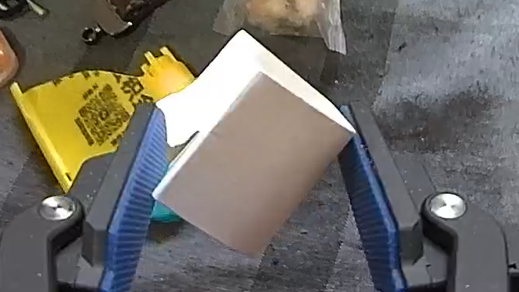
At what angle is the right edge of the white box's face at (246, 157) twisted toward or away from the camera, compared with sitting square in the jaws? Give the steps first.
Normal (right, down, forward): (0.05, 0.31, -0.95)
Line between the fingertips: (1.00, 0.00, 0.02)
Result: Away from the camera by 2°
